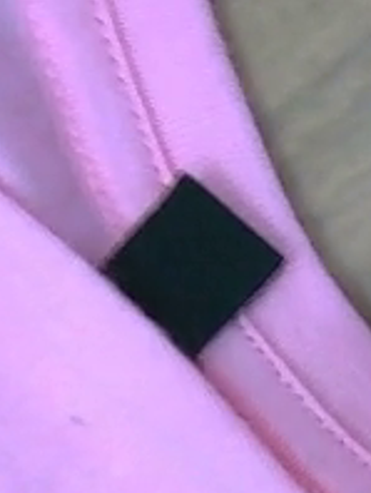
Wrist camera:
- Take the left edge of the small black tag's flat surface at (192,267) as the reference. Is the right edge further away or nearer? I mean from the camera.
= nearer
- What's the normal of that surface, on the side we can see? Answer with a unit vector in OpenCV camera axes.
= [-0.33, -0.03, -0.94]
